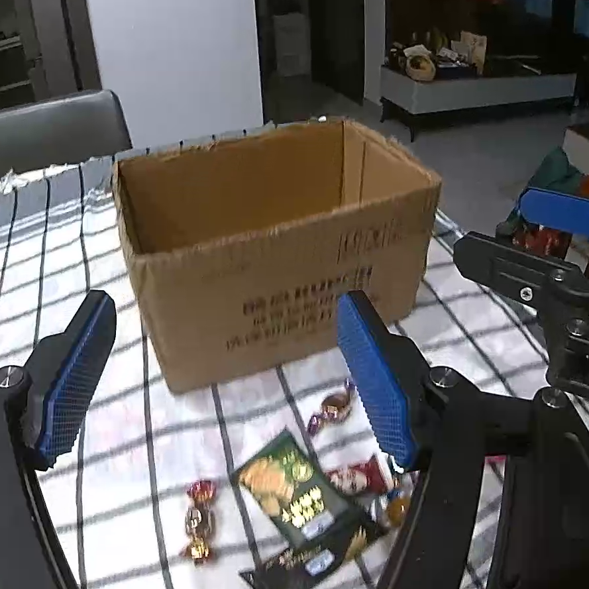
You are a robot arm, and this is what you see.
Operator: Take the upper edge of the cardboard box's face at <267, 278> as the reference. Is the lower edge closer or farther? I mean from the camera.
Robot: Farther.
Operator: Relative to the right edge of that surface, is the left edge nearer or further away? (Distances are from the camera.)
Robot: Nearer.
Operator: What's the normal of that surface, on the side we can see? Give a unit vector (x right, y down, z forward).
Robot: [0.40, 0.67, -0.63]
